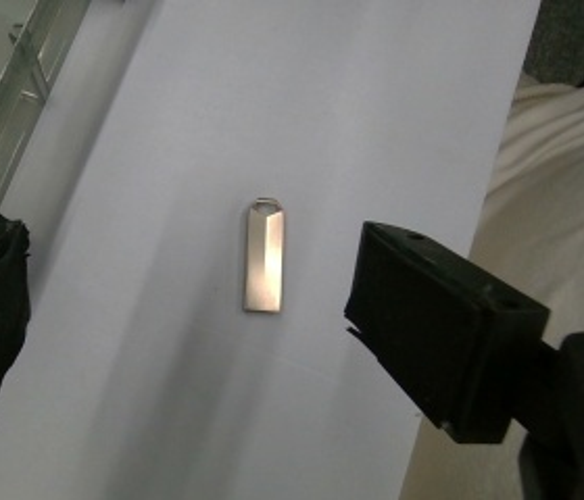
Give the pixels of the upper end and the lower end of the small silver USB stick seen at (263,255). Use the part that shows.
(264,198) and (262,313)
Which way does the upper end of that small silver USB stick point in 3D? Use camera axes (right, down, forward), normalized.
x=0.01, y=-0.99, z=0.15
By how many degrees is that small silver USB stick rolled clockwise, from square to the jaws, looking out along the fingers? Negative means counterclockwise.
3
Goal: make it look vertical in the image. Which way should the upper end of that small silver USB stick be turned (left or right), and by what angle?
Turn it 1° left
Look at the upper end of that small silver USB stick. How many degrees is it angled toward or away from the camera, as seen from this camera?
8° away from the camera
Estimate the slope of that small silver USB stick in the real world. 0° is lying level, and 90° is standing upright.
0°
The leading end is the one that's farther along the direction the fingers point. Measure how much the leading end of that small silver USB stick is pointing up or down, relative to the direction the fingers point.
64° up
